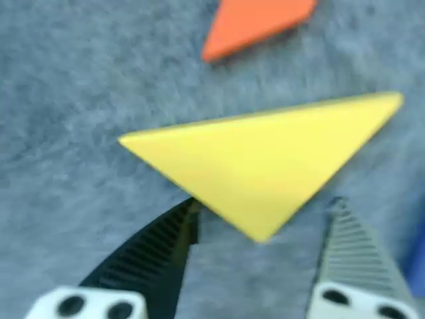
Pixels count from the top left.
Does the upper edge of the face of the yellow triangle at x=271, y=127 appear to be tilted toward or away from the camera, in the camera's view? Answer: Toward the camera.
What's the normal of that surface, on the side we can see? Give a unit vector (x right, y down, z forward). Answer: [-0.13, 0.32, -0.94]
